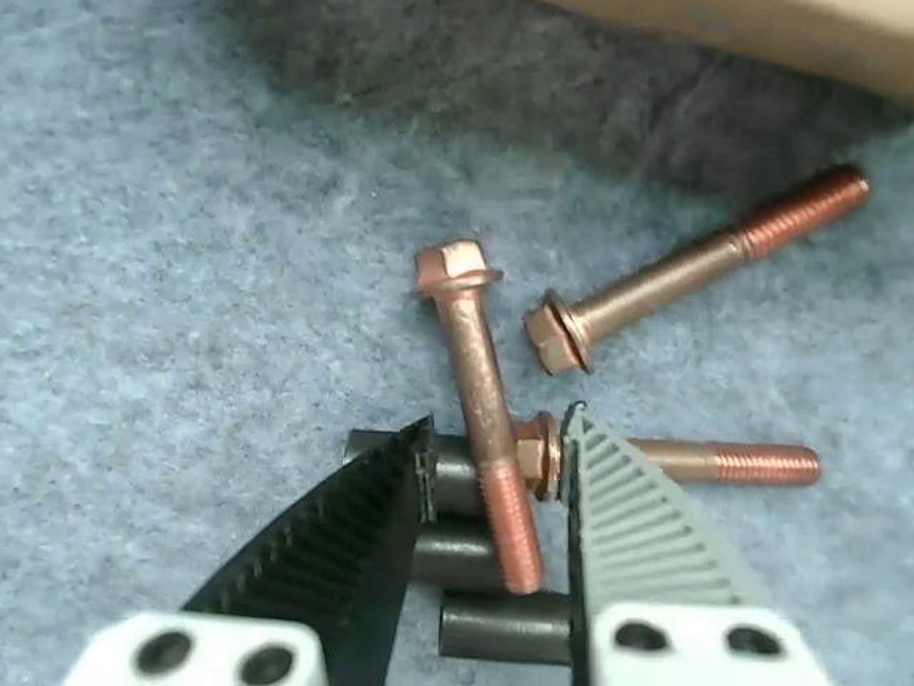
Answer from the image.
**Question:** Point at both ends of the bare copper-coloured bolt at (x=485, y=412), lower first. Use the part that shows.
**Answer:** (x=527, y=593) and (x=447, y=242)

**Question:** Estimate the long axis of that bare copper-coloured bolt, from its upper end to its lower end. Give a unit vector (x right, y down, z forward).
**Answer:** [0.22, 0.97, 0.08]

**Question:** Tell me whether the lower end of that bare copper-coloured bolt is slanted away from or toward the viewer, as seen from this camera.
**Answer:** away

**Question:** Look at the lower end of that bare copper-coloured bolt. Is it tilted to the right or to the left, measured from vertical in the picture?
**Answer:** right

